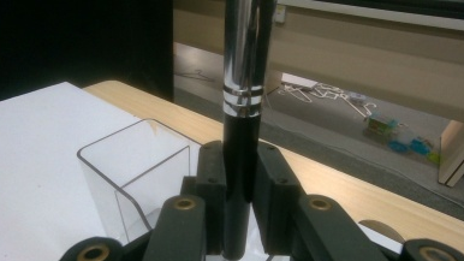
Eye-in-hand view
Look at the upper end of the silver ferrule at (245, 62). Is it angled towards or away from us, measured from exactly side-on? Towards.
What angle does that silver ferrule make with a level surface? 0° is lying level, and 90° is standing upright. 85 deg.
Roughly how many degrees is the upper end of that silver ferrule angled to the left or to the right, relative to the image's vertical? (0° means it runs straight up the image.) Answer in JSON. {"direction": "right", "degrees": 4}
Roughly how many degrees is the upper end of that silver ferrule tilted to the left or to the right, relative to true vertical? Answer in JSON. {"direction": "left", "degrees": 5}
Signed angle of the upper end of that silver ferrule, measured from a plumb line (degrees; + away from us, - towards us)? 1
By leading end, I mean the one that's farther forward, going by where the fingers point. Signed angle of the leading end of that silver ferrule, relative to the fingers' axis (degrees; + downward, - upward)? 74
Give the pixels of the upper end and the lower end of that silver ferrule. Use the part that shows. (250, 0) and (241, 117)
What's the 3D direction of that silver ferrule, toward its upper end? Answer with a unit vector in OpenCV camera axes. [0.05, -0.87, -0.50]
